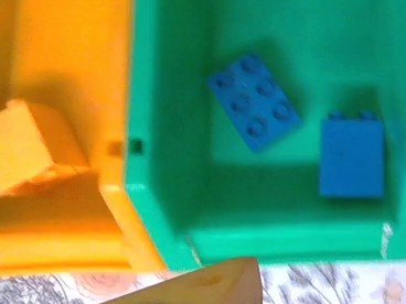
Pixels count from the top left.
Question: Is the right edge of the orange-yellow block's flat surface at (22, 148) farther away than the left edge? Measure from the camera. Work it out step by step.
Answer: Normal (right, down, forward): [-0.26, -0.11, -0.96]
Result: nope

